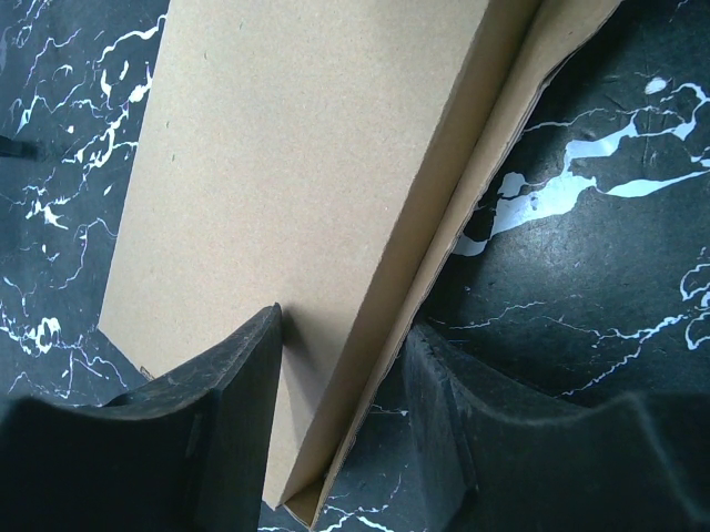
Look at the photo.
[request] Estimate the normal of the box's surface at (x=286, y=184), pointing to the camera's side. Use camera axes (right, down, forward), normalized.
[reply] (-0.53, 0.06, -0.85)
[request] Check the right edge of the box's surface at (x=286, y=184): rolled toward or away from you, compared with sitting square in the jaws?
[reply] toward
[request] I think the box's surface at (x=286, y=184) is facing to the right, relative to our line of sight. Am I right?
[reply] no
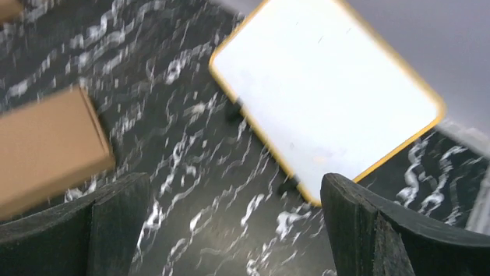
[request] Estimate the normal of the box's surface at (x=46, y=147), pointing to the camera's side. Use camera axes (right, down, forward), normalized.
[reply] (0.05, -0.41, -0.91)
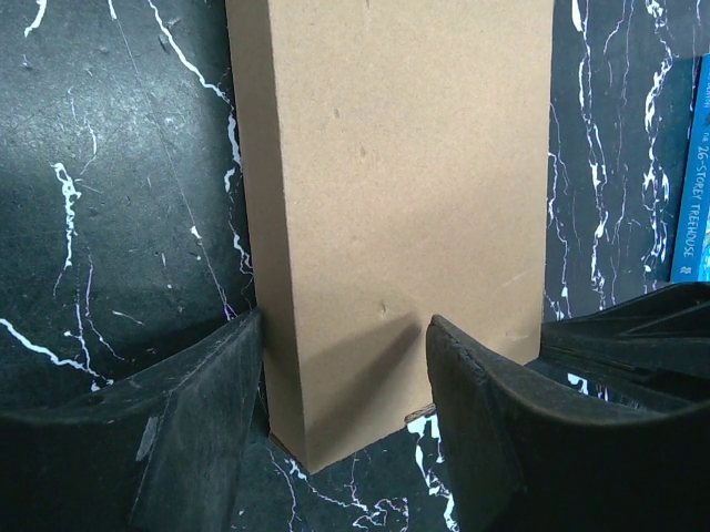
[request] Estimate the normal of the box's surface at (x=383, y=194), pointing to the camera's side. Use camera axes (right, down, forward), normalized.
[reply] (0.59, 0.14, -0.79)
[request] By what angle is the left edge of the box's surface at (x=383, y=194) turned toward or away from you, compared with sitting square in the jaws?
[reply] 36° toward
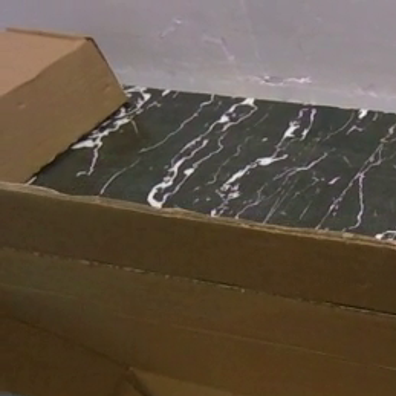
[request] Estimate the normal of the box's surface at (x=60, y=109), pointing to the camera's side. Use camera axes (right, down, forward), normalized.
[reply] (0.66, -0.01, -0.75)
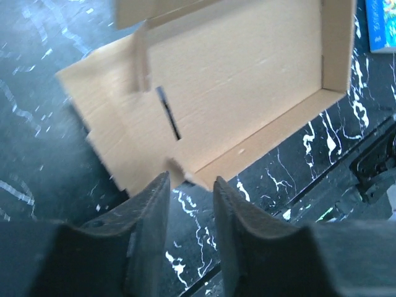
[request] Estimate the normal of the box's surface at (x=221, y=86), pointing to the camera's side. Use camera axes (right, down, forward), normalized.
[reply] (0.51, 0.28, -0.81)
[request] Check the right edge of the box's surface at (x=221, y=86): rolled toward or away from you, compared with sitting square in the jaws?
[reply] away
